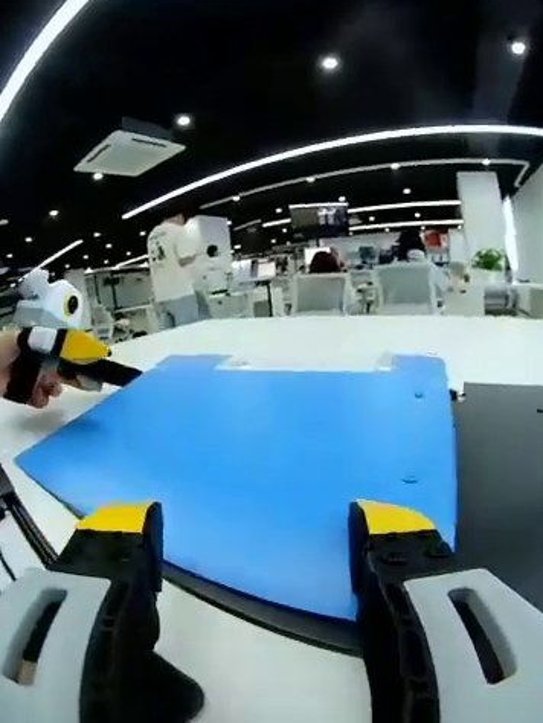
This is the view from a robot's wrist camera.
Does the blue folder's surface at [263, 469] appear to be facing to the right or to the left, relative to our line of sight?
To the left

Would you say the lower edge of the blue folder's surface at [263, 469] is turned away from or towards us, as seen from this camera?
Towards us

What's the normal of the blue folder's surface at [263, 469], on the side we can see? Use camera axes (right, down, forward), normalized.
[-0.17, -0.93, -0.34]

